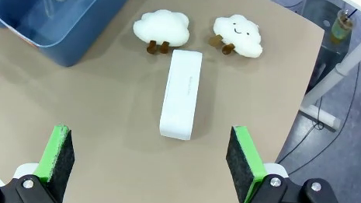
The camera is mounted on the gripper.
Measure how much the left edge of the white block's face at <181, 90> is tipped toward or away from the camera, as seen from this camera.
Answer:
0°
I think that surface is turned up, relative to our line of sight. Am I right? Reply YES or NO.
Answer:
YES
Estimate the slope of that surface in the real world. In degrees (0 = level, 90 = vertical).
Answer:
2°
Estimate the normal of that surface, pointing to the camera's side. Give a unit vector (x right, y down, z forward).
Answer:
[-0.01, -0.30, -0.95]
